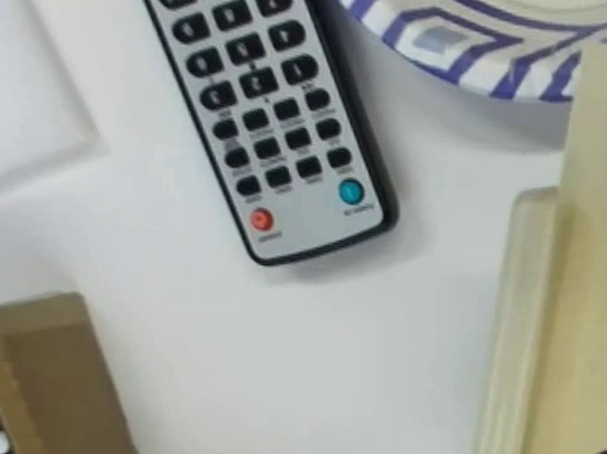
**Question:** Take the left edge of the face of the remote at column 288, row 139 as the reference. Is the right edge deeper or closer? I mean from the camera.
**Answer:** closer

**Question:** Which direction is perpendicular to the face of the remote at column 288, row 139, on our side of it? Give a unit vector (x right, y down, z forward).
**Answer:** [-0.41, 0.07, -0.91]

